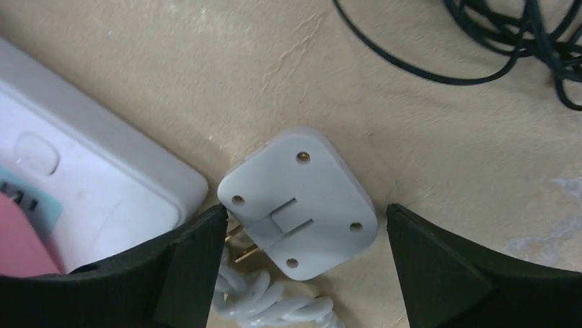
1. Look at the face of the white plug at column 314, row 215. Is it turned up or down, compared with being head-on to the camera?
Down.
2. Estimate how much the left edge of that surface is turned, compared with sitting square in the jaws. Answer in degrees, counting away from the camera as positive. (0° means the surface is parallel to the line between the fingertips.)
2
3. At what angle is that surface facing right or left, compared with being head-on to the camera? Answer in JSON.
{"direction": "left", "degrees": 1}
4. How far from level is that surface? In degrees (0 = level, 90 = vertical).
4 degrees.
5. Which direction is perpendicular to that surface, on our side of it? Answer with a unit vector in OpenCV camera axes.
(-0.09, 0.40, -0.91)
